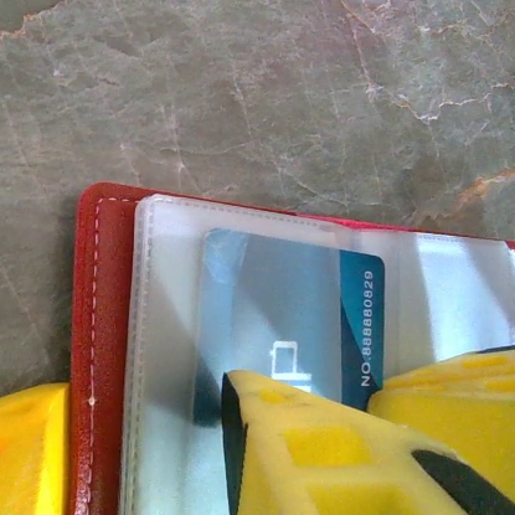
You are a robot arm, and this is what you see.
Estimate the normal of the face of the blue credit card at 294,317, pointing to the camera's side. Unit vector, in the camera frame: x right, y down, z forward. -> [0.64, -0.04, -0.77]
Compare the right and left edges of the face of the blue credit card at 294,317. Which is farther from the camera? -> Right.
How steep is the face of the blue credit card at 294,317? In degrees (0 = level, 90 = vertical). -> 1°.
